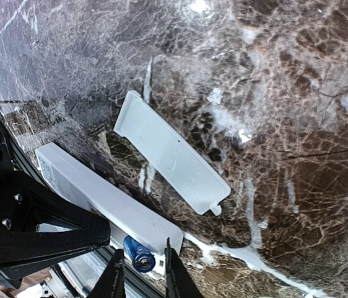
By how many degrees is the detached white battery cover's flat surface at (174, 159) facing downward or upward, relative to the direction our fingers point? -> Down by 4 deg.
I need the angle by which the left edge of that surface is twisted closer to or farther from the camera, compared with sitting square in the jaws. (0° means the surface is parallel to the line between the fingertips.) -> Farther by 41 deg.
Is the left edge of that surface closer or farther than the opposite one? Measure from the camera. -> Farther.
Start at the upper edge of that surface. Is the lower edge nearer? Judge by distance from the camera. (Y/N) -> N
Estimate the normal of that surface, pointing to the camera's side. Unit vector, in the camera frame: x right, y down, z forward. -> (-0.57, 0.37, -0.74)
